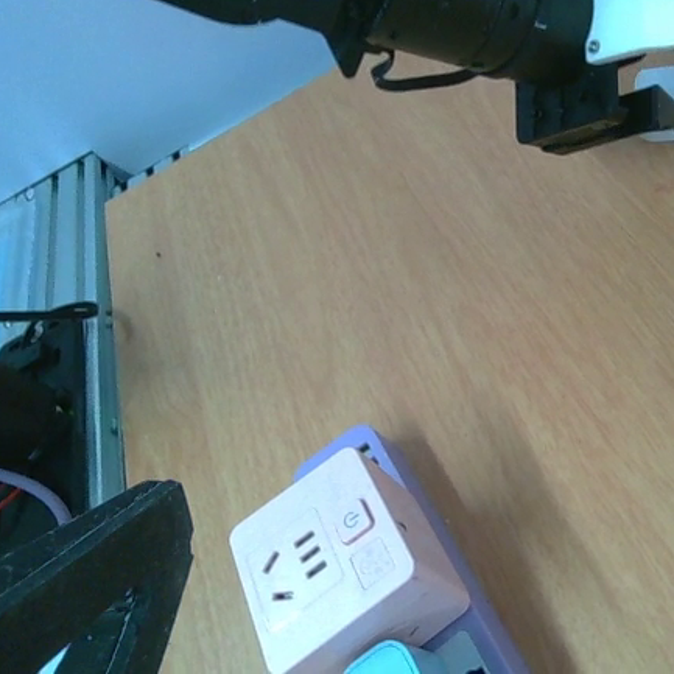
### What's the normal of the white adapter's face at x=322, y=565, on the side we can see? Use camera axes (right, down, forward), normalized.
(-0.46, -0.52, -0.72)

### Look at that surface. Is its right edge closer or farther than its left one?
closer

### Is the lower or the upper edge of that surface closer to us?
lower

